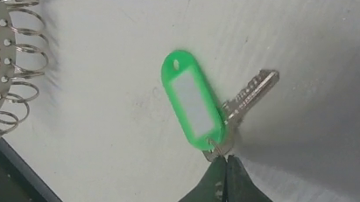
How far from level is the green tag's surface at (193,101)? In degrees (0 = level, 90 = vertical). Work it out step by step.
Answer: Normal (right, down, forward): (-0.65, 0.15, -0.74)
Up: (-0.67, 0.22, -0.71)
Result: 5°
